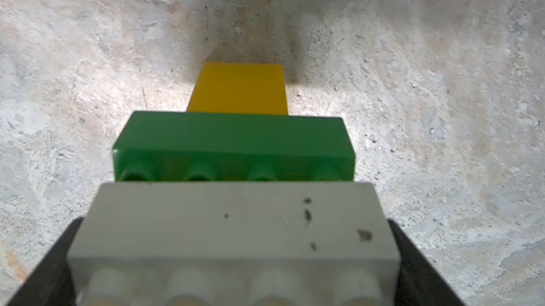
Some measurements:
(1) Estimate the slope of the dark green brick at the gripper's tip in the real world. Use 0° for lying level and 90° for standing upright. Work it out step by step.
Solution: Ends: right (354, 148); left (113, 148)
Axis, left to right (right, down, forward): x=1.00, y=-0.01, z=0.10
Up: x=0.06, y=0.54, z=-0.84
Result: 2°
